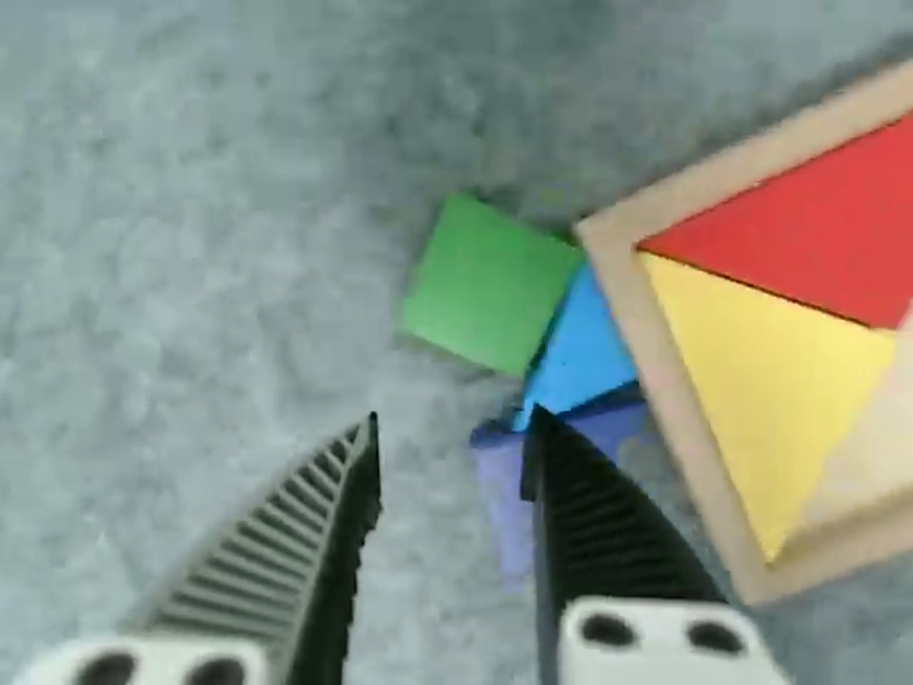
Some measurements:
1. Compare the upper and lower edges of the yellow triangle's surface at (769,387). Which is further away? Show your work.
Normal (right, down, forward): x=-0.01, y=0.28, z=-0.96
Result: The lower edge.
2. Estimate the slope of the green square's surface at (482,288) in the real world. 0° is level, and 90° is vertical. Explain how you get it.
Normal (right, down, forward): x=0.00, y=0.29, z=-0.96
Up: x=-0.01, y=0.26, z=-0.97
Result: 2°.
